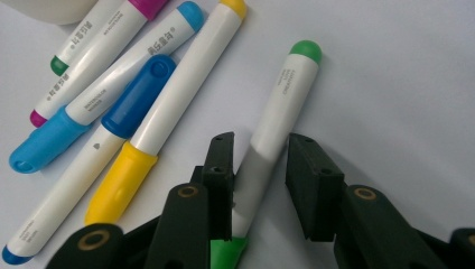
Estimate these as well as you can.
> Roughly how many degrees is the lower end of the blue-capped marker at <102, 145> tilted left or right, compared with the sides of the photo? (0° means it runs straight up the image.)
Left by 37°
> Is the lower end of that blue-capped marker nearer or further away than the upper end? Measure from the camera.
Further away
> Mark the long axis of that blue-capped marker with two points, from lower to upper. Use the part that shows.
<12, 264> and <168, 56>
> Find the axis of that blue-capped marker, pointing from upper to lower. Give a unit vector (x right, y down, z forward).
x=-0.62, y=0.78, z=0.07
